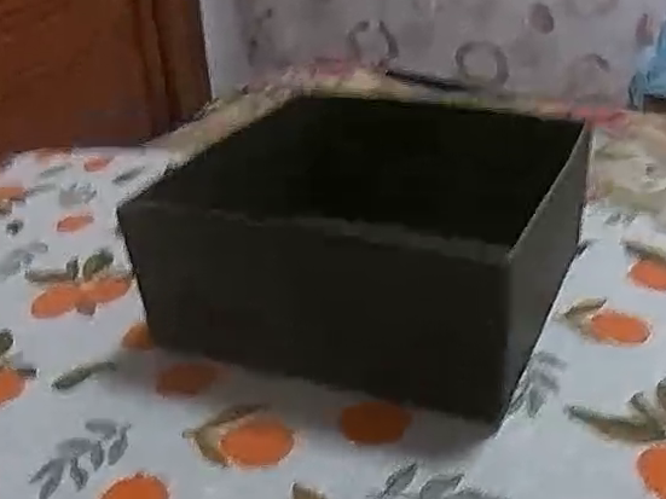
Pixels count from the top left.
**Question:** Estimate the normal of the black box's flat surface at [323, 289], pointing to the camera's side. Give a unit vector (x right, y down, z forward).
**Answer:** (-0.40, 0.47, -0.78)

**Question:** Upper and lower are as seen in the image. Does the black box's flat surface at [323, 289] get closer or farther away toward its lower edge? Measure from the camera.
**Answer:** farther away

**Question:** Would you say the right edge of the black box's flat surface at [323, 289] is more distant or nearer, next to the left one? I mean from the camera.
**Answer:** nearer

